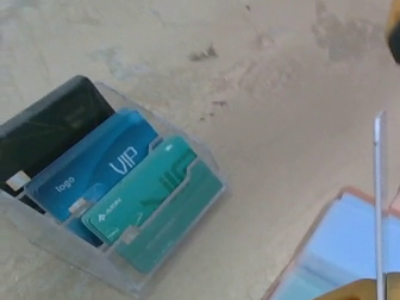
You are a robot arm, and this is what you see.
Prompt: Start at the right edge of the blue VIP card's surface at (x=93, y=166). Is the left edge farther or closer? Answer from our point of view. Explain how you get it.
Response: Normal (right, down, forward): (0.52, -0.11, -0.84)
Result: closer

